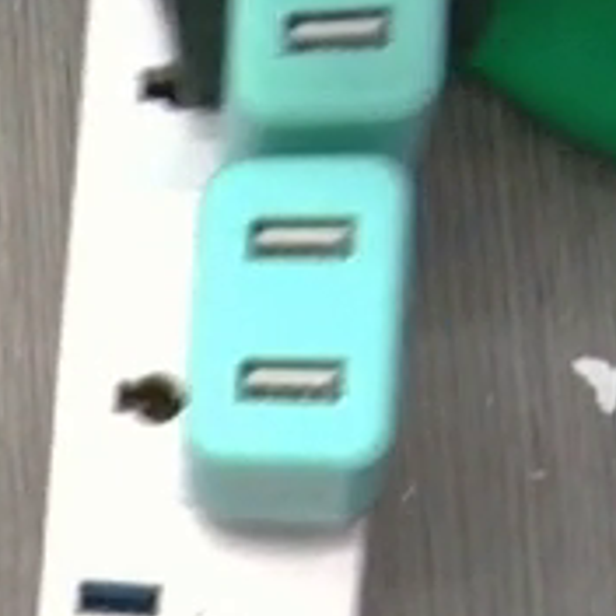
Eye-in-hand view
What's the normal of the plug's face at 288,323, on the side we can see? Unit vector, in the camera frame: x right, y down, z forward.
[0.03, -0.31, -0.95]
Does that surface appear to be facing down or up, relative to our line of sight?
Up
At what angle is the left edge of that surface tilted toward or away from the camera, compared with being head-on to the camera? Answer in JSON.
{"direction": "toward", "degrees": 1}
